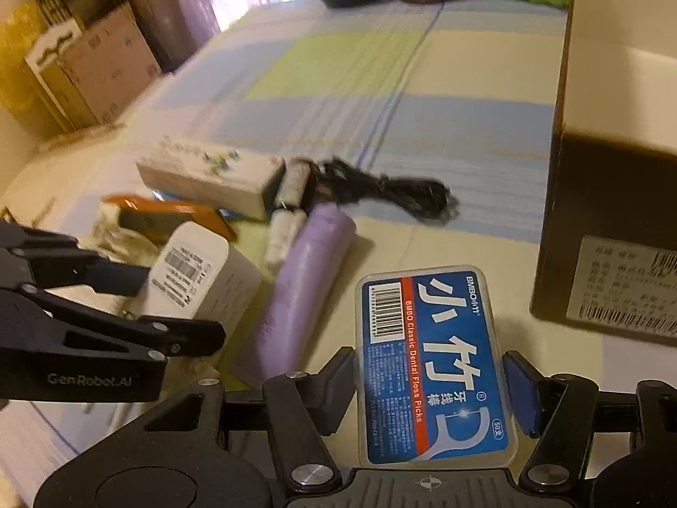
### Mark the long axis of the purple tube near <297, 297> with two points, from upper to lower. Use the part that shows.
<338, 207> and <260, 390>

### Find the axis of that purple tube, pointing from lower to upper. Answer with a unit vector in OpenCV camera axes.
(0.39, -0.89, 0.24)

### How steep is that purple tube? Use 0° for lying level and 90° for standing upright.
12°

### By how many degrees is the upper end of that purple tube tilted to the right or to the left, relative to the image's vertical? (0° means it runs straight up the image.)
to the right by 23°

